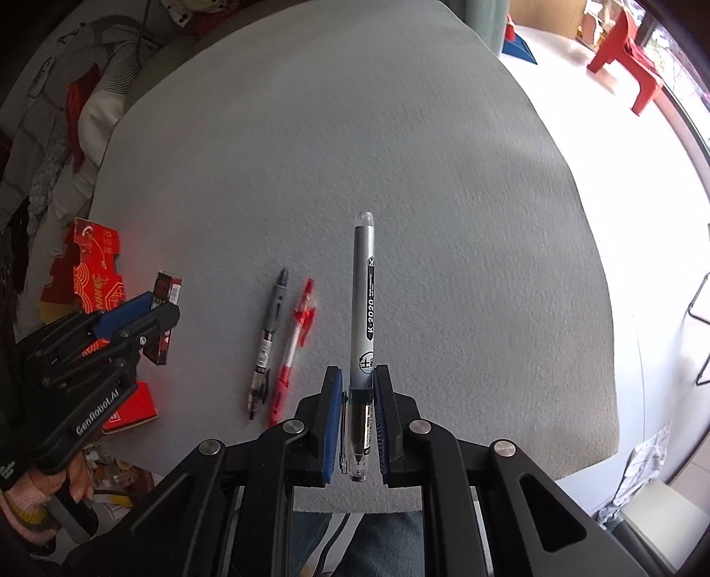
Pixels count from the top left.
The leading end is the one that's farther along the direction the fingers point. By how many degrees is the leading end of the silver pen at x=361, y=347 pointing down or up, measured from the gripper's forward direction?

up by 71°

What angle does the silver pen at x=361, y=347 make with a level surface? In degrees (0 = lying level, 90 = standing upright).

0°

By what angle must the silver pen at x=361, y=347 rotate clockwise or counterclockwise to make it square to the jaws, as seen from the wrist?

turn it counterclockwise by 2°

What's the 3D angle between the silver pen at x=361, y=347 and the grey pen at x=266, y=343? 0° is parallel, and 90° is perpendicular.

14°

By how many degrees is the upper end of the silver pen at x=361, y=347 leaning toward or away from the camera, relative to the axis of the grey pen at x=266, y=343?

away by 5°

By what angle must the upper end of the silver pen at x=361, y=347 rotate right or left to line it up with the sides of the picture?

turn it left by 2°

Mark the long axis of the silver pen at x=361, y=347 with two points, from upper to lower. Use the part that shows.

x=365, y=212 and x=357, y=481

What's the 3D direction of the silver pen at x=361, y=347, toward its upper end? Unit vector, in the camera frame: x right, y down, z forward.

[0.03, -0.99, 0.12]

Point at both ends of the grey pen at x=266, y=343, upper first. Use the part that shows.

x=284, y=266 and x=254, y=420

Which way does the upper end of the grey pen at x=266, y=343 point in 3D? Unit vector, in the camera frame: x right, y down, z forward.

[0.24, -0.97, 0.02]

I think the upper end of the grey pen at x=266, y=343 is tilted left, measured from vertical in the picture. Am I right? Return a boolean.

false

